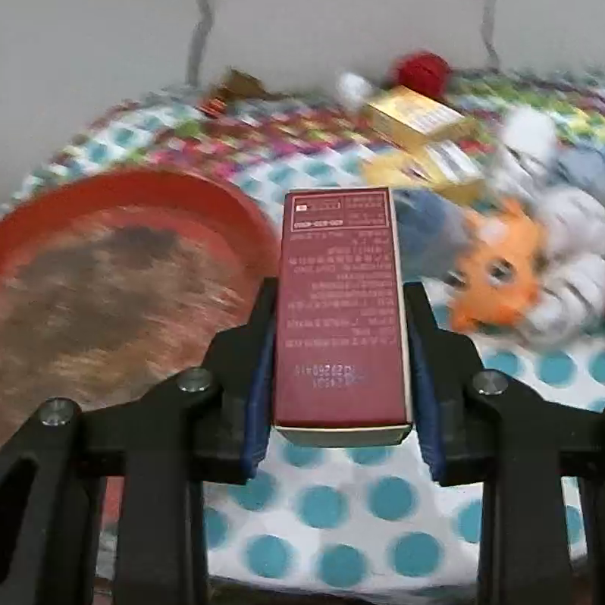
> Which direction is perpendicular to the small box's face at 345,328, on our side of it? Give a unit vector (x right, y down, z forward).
x=-0.13, y=-0.43, z=-0.89
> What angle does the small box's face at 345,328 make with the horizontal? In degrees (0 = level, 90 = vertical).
14°
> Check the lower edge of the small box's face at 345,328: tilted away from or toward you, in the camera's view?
toward
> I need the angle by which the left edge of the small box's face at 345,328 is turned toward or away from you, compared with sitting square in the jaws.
away by 4°
